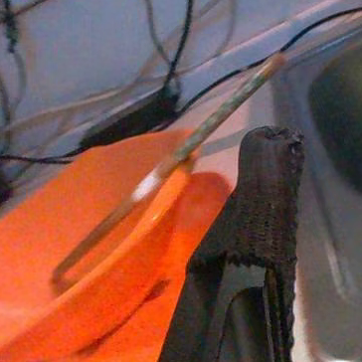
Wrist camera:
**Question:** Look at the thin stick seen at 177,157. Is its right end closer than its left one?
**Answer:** Yes.

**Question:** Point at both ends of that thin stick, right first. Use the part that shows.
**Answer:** 282,55 and 49,281

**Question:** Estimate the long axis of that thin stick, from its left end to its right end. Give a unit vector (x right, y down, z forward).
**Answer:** x=0.55, y=-0.53, z=-0.64

